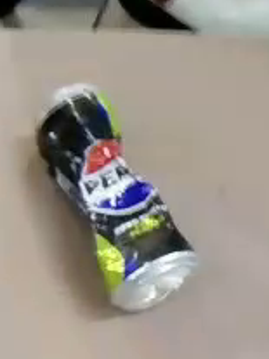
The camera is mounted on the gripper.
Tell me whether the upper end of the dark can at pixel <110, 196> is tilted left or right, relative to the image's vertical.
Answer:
Left.
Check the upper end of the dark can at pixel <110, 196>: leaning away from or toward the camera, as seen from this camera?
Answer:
Away.
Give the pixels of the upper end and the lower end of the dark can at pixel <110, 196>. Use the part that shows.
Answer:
<57, 91> and <168, 298>
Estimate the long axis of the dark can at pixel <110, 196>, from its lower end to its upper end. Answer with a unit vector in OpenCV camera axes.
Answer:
x=-0.46, y=-0.78, z=0.42
